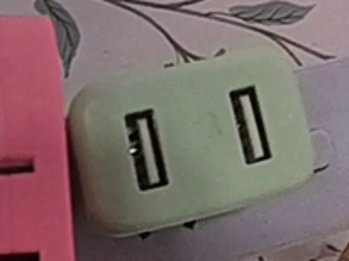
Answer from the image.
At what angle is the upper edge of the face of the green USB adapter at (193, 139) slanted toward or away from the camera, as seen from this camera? away from the camera by 6°
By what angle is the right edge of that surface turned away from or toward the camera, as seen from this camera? away from the camera by 10°
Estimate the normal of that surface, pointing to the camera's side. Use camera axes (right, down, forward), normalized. [0.14, -0.11, -0.98]
